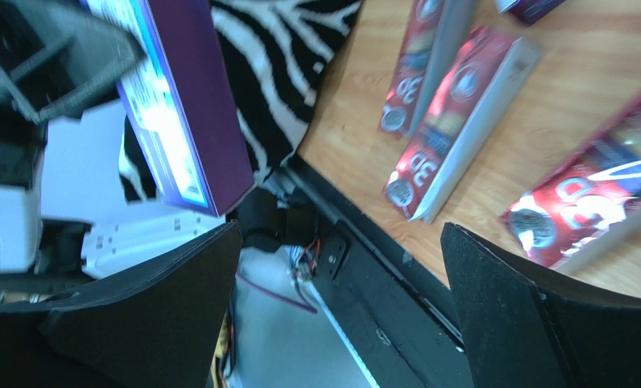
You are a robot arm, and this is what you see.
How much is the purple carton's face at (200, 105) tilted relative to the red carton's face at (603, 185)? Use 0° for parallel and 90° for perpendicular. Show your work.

Normal (right, down, forward): x=0.80, y=0.17, z=-0.57
Other normal: x=-0.85, y=-0.12, z=-0.51
Result: 65 degrees

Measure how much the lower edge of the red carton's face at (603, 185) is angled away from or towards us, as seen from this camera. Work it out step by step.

Normal (right, down, forward): x=-0.85, y=-0.12, z=-0.51
Result: towards us by 8 degrees

